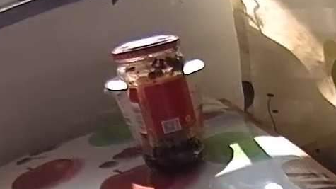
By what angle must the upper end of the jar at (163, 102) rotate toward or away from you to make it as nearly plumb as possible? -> Turn it toward me by 1 degree.
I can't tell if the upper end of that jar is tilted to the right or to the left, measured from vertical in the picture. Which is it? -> Left.
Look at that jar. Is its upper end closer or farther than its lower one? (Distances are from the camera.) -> Closer.
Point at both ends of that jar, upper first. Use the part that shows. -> (148, 36) and (178, 169)
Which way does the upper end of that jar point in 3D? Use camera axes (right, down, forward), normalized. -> x=-0.19, y=-0.96, z=-0.23
